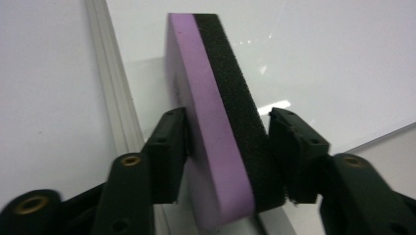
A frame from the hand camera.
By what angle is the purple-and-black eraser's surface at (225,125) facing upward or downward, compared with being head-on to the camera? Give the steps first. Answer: Normal (right, down, forward): [0.17, -0.47, -0.87]
Result: 26° upward
